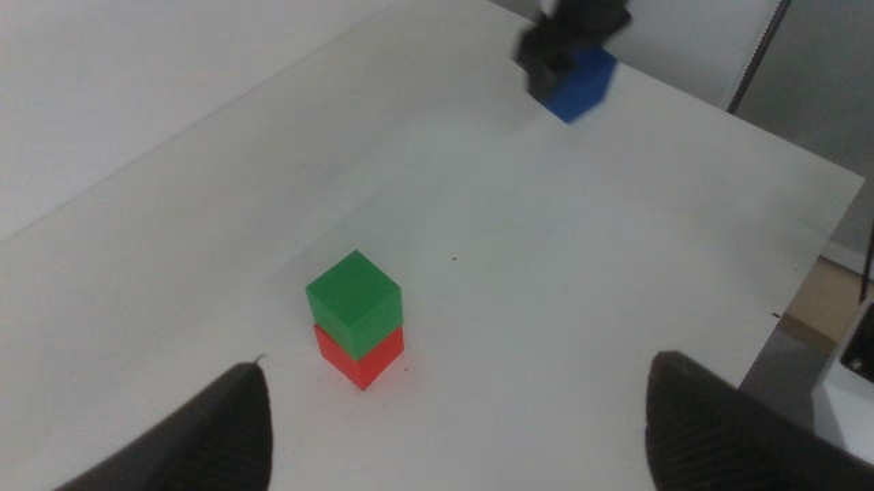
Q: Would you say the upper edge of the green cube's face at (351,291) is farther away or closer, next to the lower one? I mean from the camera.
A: Farther away.
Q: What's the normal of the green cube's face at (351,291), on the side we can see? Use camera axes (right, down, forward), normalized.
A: [0.03, -0.55, -0.84]
